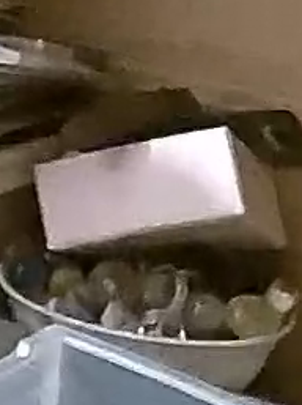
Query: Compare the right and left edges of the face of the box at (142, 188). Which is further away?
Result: The left edge.
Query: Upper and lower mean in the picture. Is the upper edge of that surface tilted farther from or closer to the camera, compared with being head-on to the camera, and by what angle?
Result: 8° farther from the camera.
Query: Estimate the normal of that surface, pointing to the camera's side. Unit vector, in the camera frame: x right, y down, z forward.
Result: [-0.33, -0.11, -0.94]
